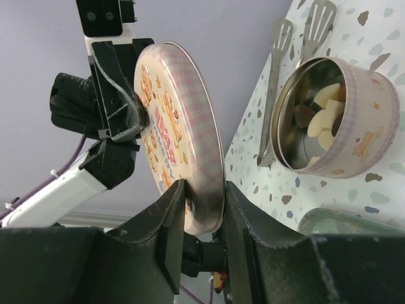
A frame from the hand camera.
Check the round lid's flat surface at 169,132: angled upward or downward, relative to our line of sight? down
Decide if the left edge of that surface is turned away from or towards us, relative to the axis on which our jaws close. away
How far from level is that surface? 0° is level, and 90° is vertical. 23 degrees
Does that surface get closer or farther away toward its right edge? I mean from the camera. closer
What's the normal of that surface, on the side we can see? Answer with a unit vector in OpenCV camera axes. x=-0.89, y=0.21, z=-0.40
